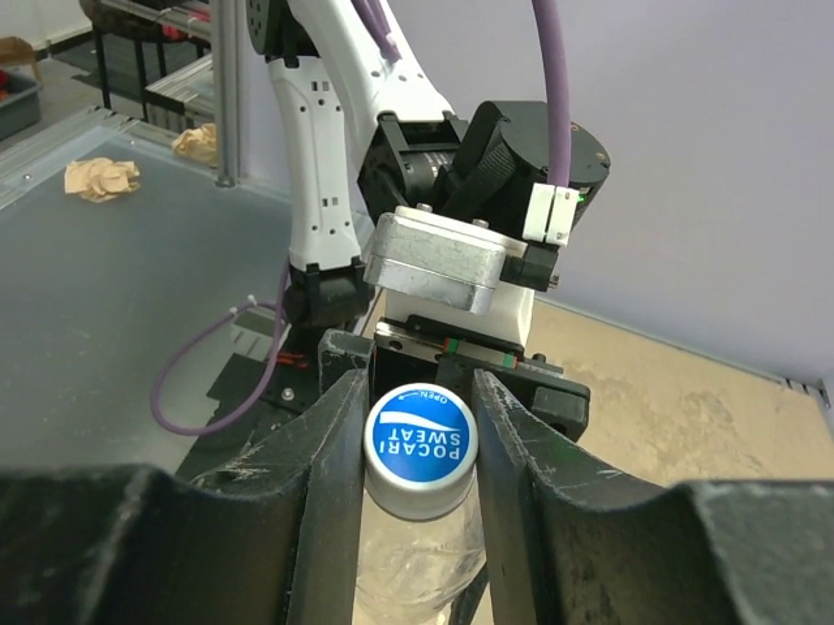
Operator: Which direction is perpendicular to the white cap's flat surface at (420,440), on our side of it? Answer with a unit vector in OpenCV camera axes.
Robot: [0.04, -0.65, -0.76]
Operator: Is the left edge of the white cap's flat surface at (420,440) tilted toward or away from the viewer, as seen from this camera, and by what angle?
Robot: 3° toward.
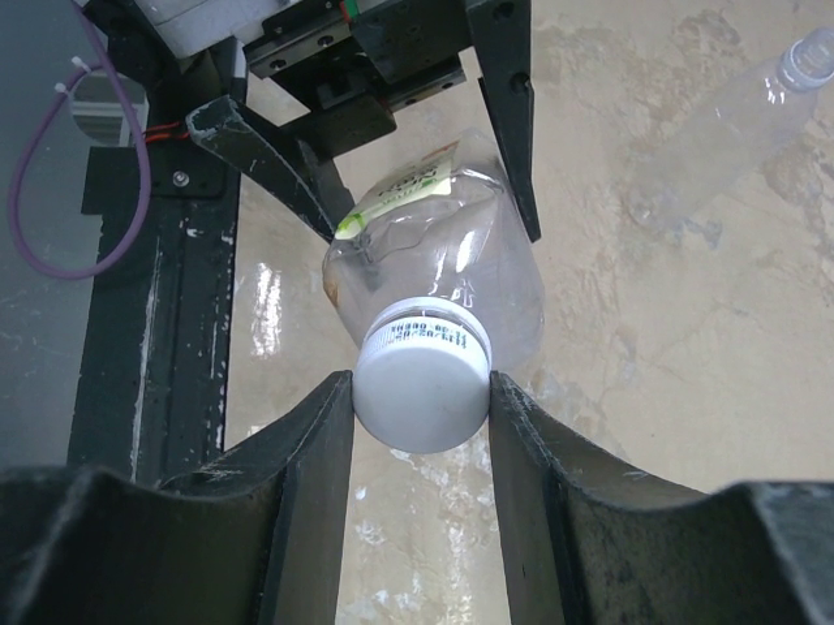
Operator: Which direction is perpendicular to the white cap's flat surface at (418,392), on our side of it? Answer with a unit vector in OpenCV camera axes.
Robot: [-0.07, 0.39, -0.92]
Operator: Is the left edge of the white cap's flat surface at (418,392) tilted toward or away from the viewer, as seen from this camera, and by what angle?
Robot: 4° away.
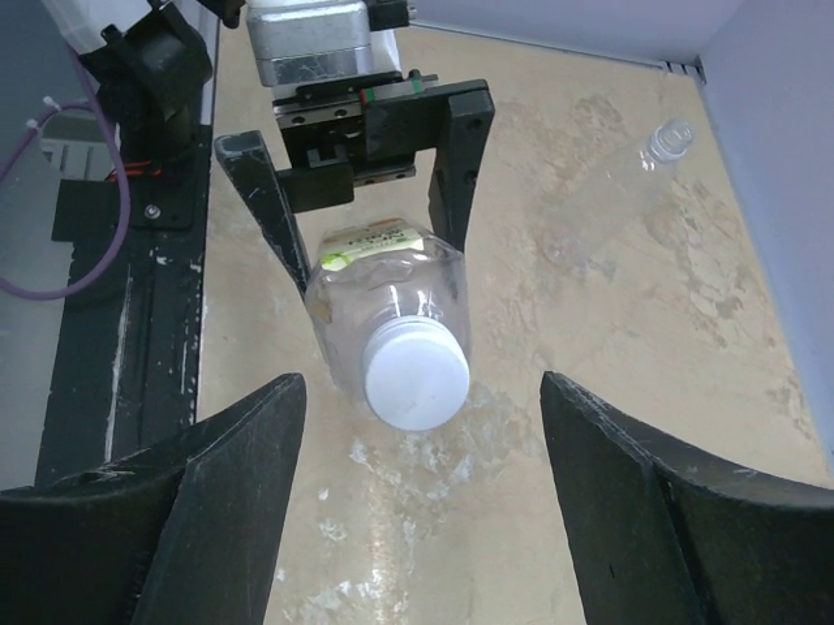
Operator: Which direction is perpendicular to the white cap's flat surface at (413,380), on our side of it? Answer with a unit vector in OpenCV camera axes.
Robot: [0.13, 0.21, -0.97]
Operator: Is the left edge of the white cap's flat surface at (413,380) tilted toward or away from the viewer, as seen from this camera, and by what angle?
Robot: 7° toward.
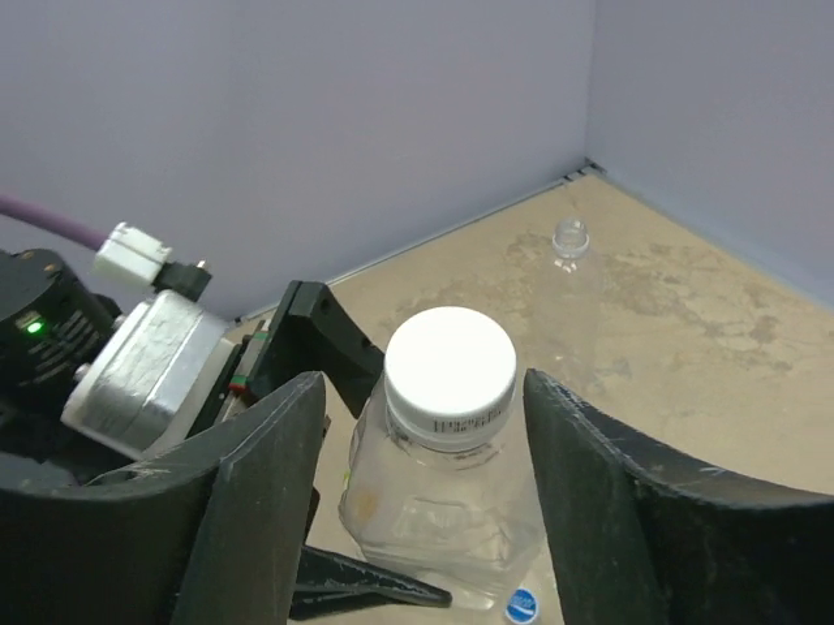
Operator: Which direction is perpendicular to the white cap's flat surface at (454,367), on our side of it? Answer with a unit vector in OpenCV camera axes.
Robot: [-0.05, -0.59, -0.80]
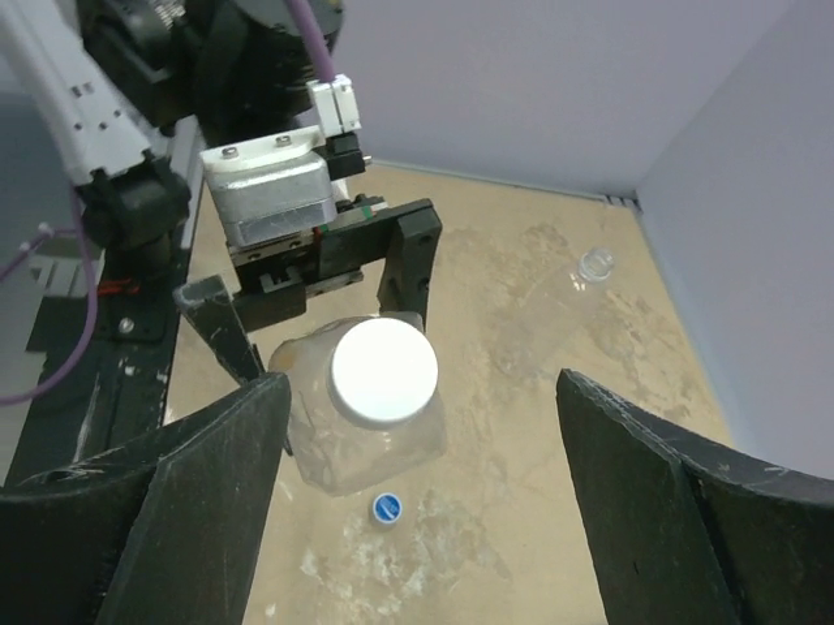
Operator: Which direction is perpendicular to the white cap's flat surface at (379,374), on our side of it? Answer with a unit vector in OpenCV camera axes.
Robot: [0.21, -0.35, -0.92]
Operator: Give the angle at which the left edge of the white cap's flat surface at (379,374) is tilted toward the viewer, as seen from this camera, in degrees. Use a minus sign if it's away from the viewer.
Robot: 8
